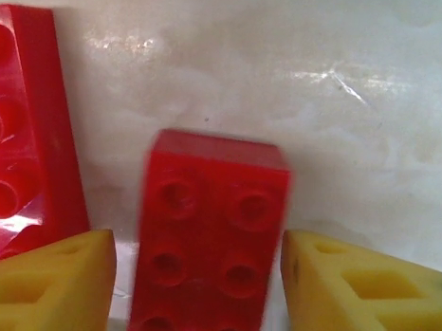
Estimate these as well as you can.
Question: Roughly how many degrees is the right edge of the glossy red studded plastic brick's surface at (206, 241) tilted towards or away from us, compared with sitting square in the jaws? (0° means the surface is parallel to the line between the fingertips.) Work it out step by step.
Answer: Normal (right, down, forward): x=0.00, y=0.31, z=-0.95
Line between the fingertips: x=1.00, y=-0.01, z=0.07
Result: Towards us by 4 degrees.

